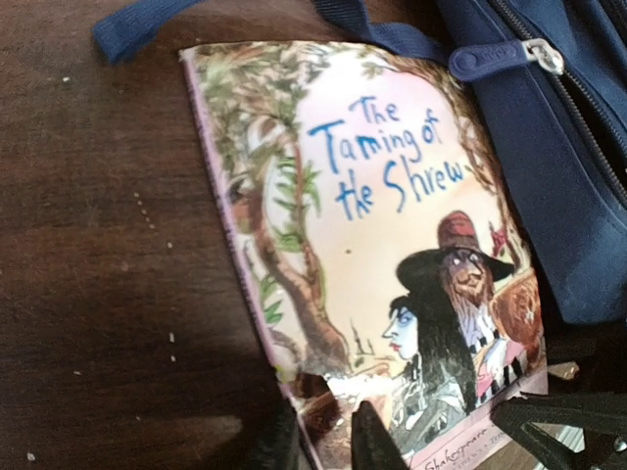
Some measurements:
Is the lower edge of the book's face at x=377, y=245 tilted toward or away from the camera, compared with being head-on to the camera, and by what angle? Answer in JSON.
{"direction": "toward", "degrees": 3}
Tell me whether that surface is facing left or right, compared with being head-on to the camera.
right
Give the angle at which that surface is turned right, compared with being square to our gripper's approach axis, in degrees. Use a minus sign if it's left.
28
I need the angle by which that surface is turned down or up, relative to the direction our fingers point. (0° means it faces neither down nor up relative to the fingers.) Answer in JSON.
{"direction": "up", "degrees": 27}
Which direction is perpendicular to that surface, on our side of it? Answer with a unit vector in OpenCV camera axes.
[0.40, -0.07, -0.92]
